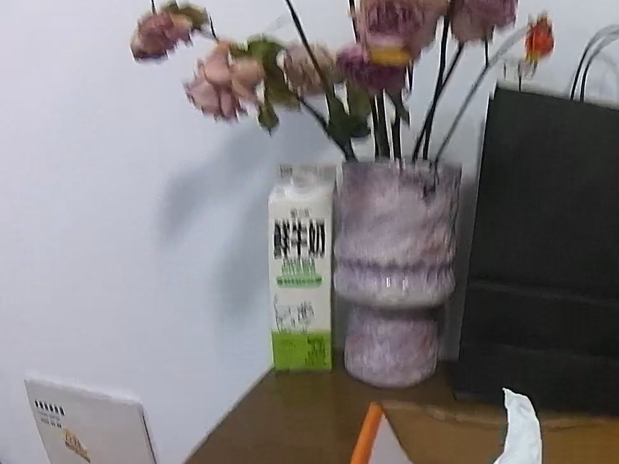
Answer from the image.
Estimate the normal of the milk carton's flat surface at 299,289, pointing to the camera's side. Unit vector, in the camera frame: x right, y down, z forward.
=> [-0.15, 0.13, -0.98]
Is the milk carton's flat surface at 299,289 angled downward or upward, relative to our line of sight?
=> down
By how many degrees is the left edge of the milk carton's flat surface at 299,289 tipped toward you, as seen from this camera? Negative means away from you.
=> -9
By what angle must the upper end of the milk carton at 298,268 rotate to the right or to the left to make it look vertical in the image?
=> turn it 1 degree right
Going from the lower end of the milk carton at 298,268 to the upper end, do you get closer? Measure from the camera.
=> yes
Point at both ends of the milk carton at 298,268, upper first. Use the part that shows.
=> 299,165 and 303,370
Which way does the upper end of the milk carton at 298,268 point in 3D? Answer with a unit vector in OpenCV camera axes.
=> [-0.02, -0.99, -0.12]
